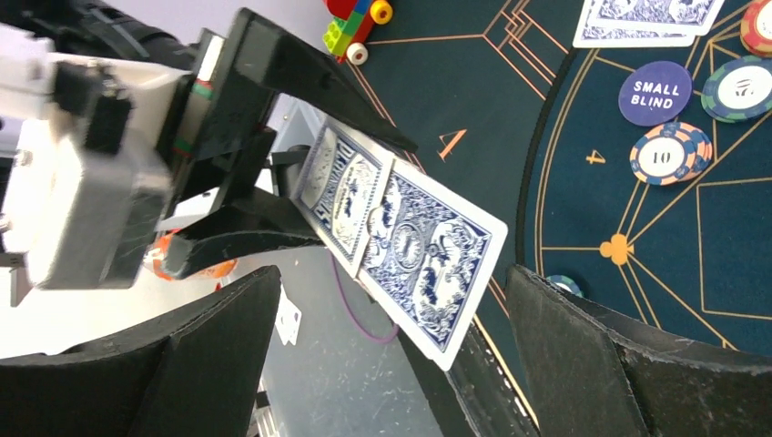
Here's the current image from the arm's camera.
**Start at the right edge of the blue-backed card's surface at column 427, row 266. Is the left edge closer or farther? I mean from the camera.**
Farther.

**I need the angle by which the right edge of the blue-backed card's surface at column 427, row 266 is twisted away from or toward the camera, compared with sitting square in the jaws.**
Toward by 47 degrees.

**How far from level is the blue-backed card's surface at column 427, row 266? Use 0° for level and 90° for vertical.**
1 degree.

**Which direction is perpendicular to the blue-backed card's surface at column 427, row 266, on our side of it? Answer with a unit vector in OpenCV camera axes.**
(-0.75, -0.05, -0.66)

